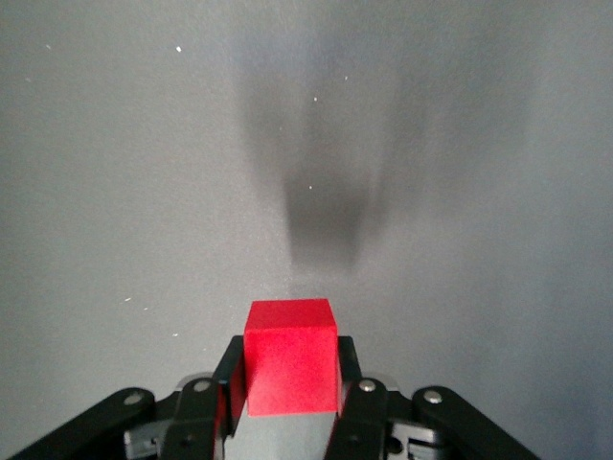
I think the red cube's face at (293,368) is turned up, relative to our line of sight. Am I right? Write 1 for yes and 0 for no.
0
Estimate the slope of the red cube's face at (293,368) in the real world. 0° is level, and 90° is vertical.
14 degrees.
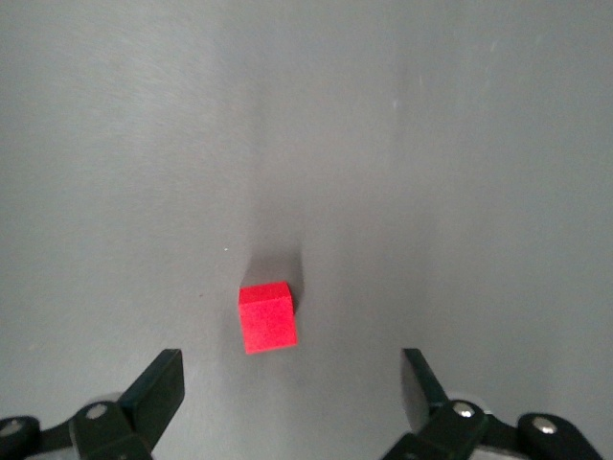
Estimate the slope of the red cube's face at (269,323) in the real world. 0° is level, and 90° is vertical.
2 degrees.
